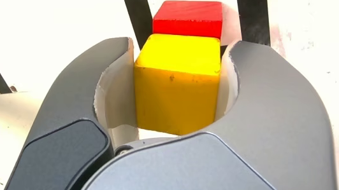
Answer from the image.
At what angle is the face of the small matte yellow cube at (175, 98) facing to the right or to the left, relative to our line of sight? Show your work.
Normal (right, down, forward): x=-0.19, y=0.49, z=-0.85
Result: Left by 11 deg

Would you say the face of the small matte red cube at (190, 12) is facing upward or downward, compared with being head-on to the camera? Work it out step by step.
Normal (right, down, forward): x=0.01, y=-0.81, z=-0.58
Result: Up

